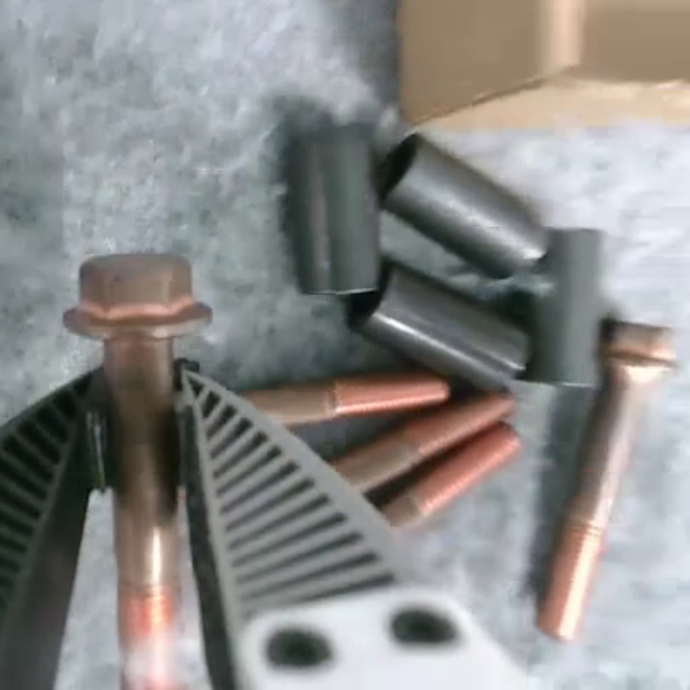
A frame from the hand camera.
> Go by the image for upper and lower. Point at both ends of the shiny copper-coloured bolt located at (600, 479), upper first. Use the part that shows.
(644, 324) and (554, 637)
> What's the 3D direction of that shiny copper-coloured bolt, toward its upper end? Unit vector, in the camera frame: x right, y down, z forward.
x=0.25, y=-0.96, z=-0.10
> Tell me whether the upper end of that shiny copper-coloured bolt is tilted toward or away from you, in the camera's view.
toward
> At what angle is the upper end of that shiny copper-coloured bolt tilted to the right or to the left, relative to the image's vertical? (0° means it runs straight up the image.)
right by 16°
